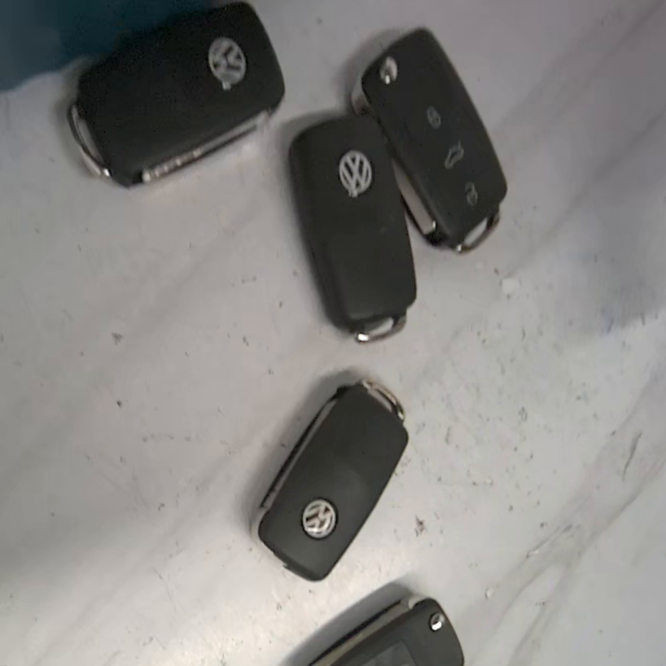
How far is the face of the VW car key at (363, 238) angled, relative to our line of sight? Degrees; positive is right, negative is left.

30

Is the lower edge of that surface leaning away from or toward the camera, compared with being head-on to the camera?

toward

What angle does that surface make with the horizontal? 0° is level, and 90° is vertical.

3 degrees

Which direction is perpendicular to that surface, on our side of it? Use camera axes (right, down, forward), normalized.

(0.45, -0.09, -0.89)

